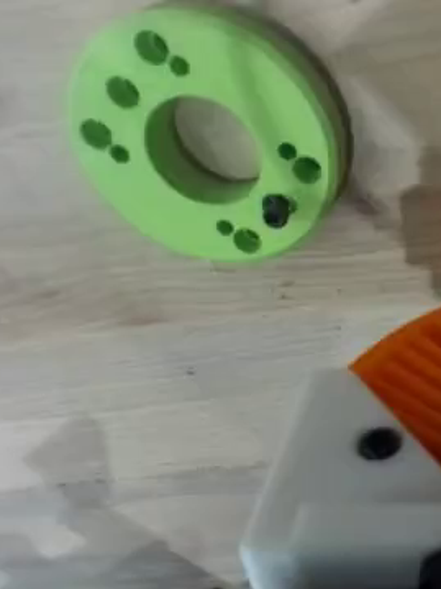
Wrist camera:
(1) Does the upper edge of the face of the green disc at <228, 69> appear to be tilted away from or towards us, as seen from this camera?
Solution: Towards us.
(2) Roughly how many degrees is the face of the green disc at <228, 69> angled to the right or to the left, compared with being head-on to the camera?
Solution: 21° to the left.
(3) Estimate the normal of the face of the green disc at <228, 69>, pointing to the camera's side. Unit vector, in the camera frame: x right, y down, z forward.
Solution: x=-0.34, y=0.54, z=-0.77
